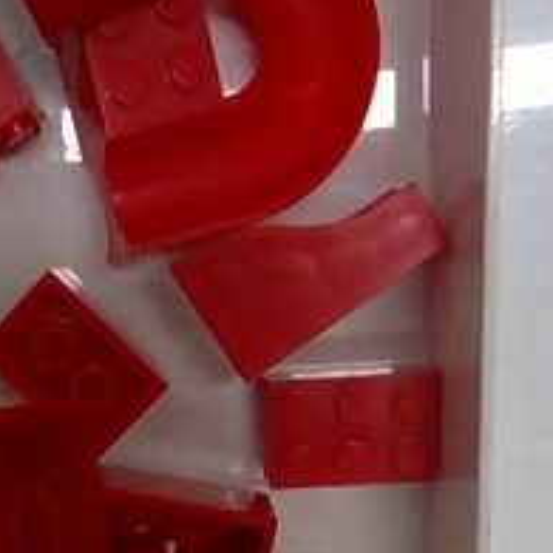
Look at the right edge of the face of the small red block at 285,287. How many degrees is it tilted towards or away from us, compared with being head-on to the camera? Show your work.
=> Normal (right, down, forward): [0.08, 0.13, -0.99]
Result: Away by 5°.
